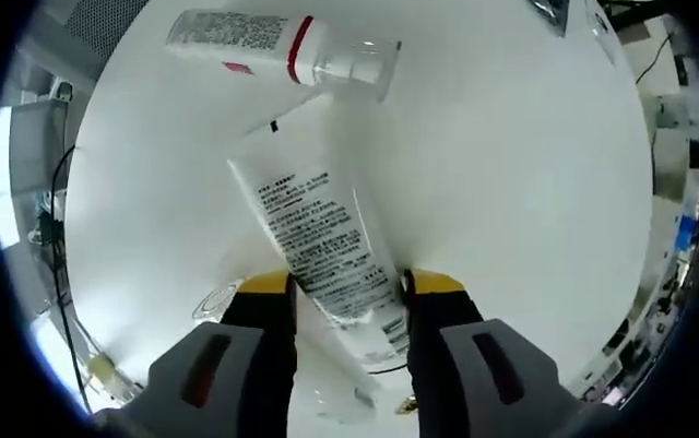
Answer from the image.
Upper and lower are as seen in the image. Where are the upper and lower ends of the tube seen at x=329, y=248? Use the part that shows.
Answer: x=269, y=114 and x=401, y=372
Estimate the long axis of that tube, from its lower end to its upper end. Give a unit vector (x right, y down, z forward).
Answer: (-0.41, -0.89, -0.22)
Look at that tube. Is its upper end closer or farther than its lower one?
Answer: Closer.
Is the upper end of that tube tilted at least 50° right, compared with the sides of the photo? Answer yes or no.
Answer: No.
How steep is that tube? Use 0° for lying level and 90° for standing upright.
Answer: 4°.
